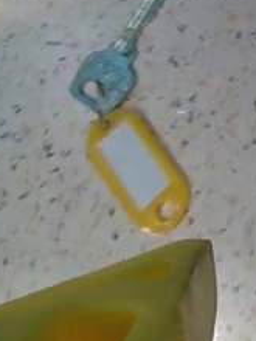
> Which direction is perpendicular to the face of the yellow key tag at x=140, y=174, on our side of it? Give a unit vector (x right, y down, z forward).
[-0.50, -0.15, -0.85]
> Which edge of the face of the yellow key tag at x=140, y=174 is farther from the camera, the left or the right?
left
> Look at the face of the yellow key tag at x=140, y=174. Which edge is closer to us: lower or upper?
lower
